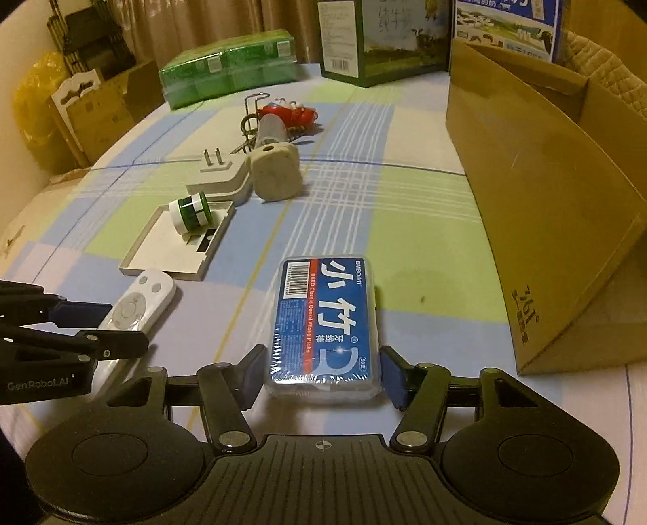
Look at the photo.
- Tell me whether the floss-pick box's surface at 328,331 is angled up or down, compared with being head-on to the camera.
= Up
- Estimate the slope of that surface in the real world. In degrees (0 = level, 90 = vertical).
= 1°
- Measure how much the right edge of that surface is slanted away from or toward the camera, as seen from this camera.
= 5° toward the camera
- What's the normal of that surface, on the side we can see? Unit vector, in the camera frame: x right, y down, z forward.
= [-0.10, -0.64, -0.77]
